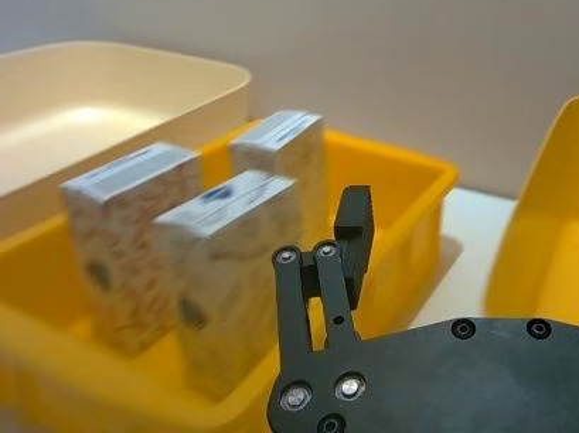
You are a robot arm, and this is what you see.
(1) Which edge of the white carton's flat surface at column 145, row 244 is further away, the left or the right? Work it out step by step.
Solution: Normal (right, down, forward): (0.78, 0.26, -0.57)
Result: right
